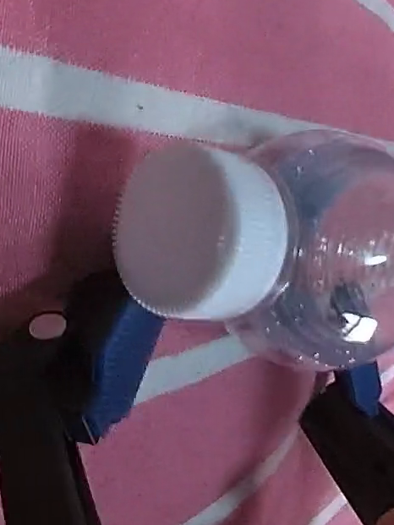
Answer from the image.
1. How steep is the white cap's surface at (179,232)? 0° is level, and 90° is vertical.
84 degrees
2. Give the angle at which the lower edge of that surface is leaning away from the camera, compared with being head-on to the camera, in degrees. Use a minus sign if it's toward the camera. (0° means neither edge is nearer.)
-4
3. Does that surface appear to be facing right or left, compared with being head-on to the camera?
left
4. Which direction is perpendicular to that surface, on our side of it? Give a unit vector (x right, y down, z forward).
(-0.57, 0.00, -0.82)
